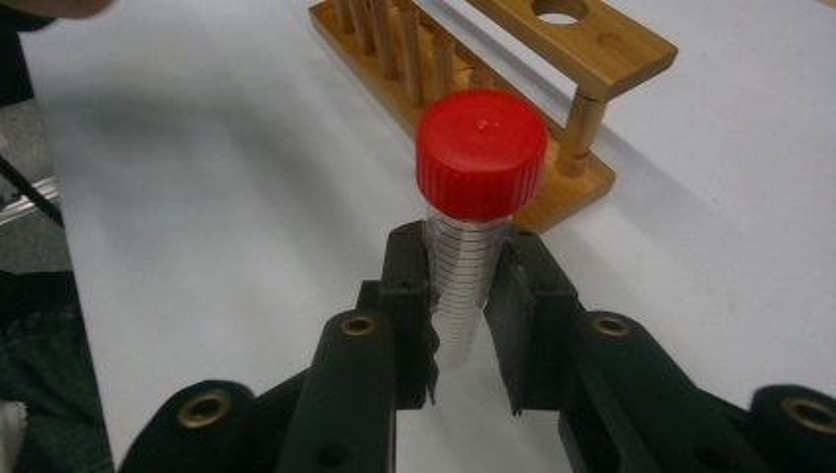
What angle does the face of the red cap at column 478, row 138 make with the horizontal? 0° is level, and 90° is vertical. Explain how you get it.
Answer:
Normal (right, down, forward): (-0.10, -0.50, -0.86)
Up: (-0.06, -0.54, -0.84)
Result: 3°
